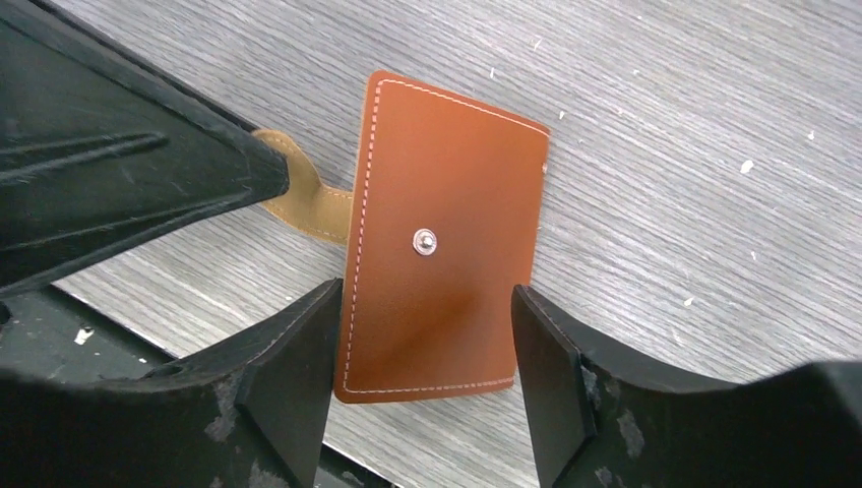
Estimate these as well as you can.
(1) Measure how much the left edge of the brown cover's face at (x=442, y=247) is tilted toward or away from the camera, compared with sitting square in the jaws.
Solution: Toward the camera by 32°.
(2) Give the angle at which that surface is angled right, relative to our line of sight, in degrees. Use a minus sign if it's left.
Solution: 33
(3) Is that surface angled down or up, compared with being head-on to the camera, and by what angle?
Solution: Down by 5°.
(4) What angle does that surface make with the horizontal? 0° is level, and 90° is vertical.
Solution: 35°.
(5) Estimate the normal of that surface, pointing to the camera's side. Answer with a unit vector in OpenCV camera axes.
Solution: x=0.52, y=0.07, z=-0.85
